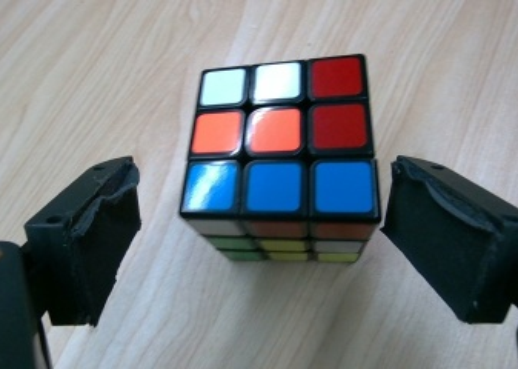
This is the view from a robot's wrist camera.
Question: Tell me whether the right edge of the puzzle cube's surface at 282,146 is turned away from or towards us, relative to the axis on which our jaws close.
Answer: Towards us.

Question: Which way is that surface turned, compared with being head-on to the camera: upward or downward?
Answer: Upward.

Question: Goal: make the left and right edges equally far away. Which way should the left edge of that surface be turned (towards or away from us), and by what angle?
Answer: Turn it towards us by 6 degrees.

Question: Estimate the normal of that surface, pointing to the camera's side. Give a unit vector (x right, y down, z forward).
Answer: [-0.15, -0.39, -0.91]

